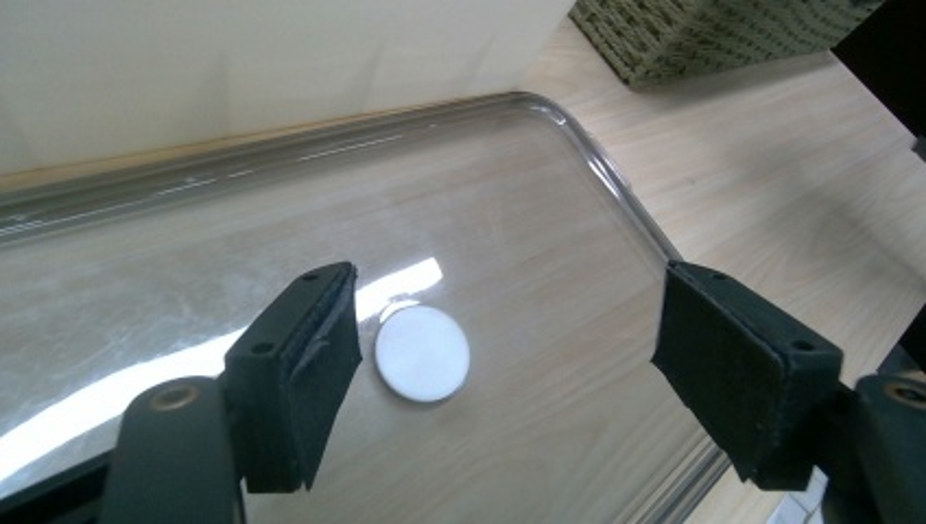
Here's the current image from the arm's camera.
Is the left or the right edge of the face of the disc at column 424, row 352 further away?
right
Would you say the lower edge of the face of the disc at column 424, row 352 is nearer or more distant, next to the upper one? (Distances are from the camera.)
nearer
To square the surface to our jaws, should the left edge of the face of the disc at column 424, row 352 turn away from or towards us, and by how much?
turn it 22° away from us
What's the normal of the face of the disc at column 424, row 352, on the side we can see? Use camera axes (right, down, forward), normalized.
(0.37, -0.46, -0.81)
